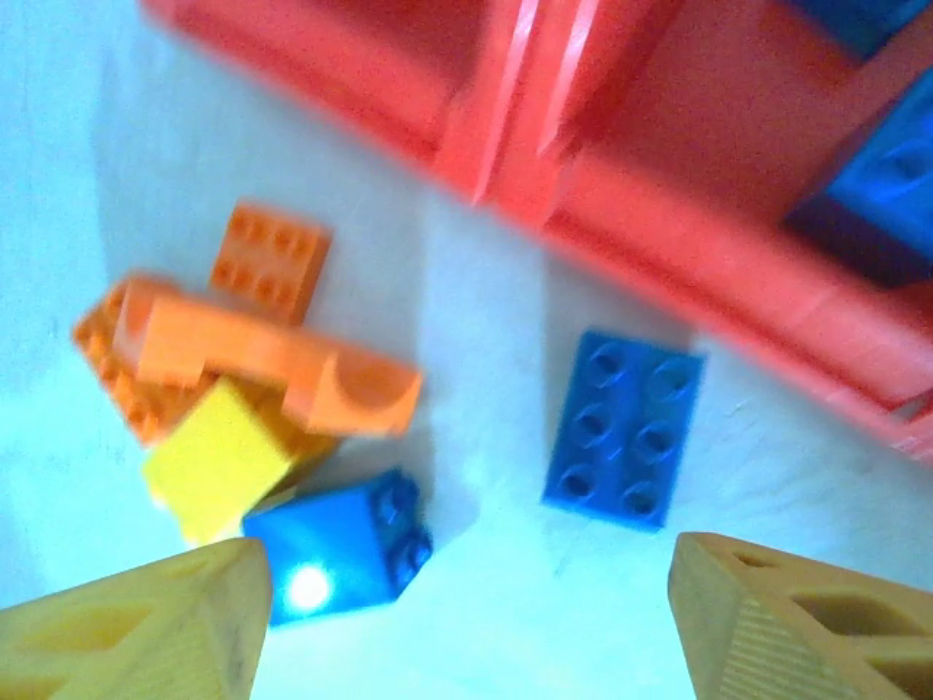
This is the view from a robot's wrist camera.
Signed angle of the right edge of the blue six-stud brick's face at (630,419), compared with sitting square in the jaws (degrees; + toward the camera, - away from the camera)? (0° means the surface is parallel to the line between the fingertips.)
11
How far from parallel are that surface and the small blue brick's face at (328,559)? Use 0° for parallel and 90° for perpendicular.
1 deg
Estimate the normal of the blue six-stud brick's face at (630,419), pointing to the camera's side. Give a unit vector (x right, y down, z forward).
(-0.20, -0.05, -0.98)
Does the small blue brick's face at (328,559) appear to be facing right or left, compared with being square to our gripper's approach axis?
left
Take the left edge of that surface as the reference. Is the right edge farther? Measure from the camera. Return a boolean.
false
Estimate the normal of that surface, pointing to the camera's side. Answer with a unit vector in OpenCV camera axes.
(-0.20, -0.03, -0.98)
